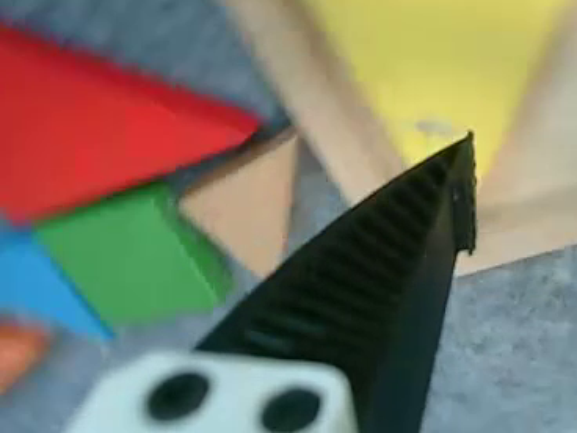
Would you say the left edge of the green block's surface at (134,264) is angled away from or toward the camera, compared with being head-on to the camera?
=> away
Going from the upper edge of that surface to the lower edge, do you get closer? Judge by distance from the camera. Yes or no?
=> no
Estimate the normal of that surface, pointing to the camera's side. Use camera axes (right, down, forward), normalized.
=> x=-0.28, y=0.62, z=-0.74
